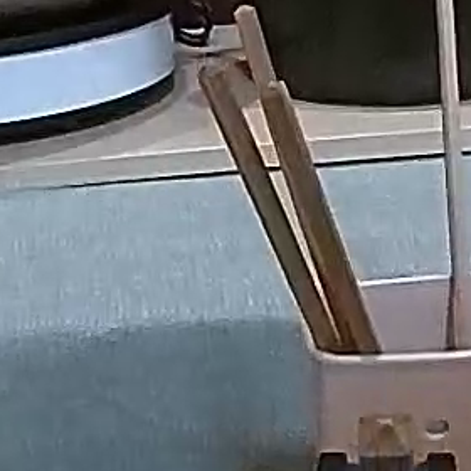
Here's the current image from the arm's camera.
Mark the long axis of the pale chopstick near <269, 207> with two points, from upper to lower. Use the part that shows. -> <207, 61> and <333, 353>
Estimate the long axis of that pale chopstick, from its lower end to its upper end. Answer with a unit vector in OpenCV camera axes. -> x=-0.36, y=-0.77, z=-0.53
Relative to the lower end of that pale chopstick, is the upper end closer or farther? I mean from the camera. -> Closer
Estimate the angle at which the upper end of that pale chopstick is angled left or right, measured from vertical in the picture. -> Left by 23 degrees
